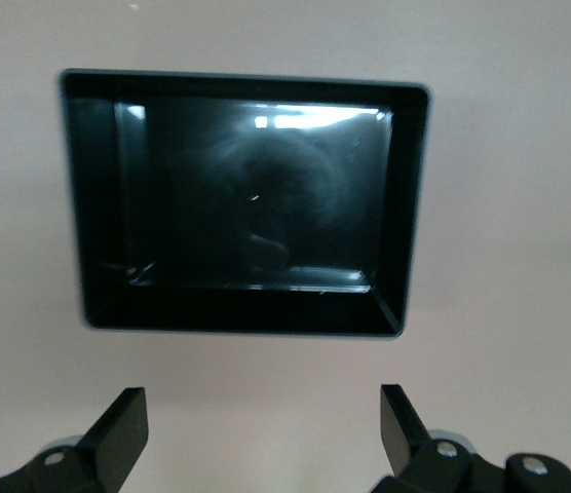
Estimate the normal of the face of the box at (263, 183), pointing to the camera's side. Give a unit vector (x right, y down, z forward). [-0.02, 0.27, -0.96]
